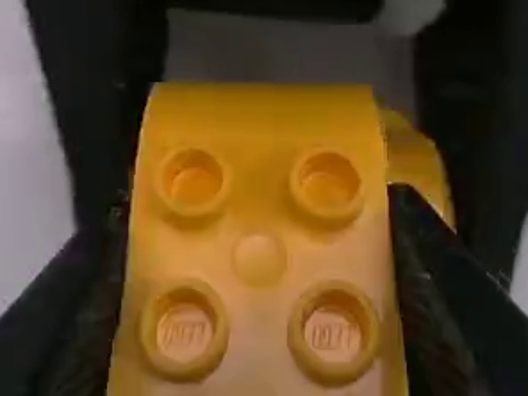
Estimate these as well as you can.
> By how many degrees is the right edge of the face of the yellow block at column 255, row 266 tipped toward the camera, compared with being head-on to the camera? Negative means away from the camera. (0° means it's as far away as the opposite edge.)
-1
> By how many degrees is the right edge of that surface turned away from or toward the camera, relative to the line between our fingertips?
2 deg away from the camera.
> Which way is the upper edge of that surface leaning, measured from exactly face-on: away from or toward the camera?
Away from the camera.
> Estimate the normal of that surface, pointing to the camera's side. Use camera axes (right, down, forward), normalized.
(0.03, -0.34, -0.94)
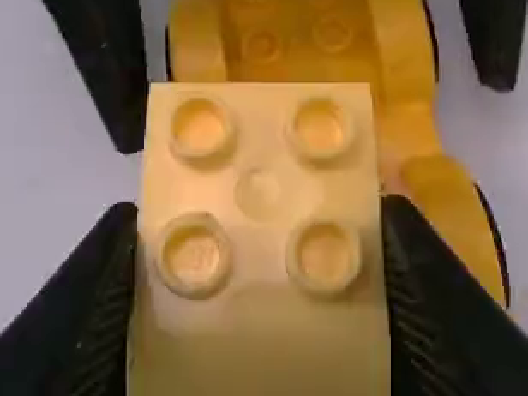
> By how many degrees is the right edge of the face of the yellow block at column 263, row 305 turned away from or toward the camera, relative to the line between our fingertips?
0 deg.
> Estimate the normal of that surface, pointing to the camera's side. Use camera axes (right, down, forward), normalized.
(-0.01, -0.10, -1.00)
